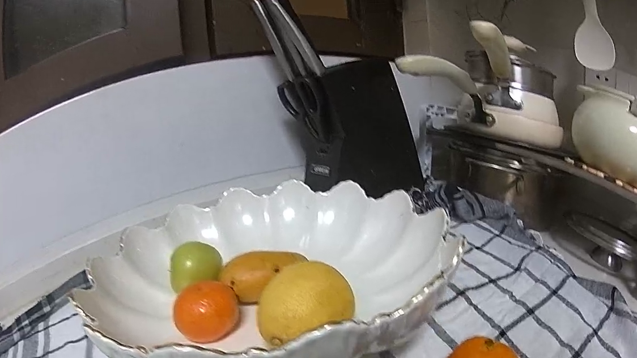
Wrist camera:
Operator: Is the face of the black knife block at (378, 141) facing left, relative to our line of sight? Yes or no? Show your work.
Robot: Normal (right, down, forward): [0.48, 0.15, -0.86]
Result: no
